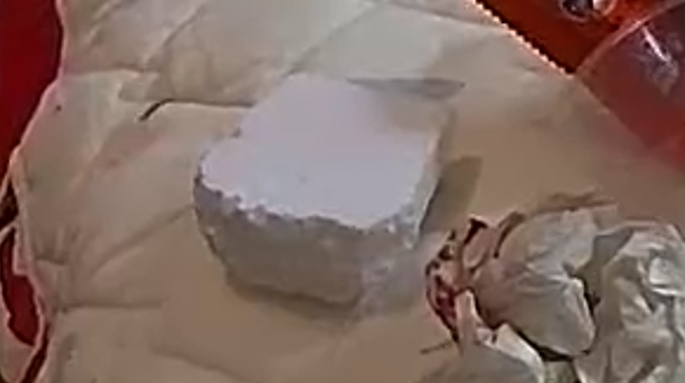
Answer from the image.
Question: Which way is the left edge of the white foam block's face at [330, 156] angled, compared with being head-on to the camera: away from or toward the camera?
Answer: away from the camera

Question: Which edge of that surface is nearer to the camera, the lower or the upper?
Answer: the lower edge

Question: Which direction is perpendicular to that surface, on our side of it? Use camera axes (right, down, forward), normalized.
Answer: (-0.08, -0.78, -0.62)

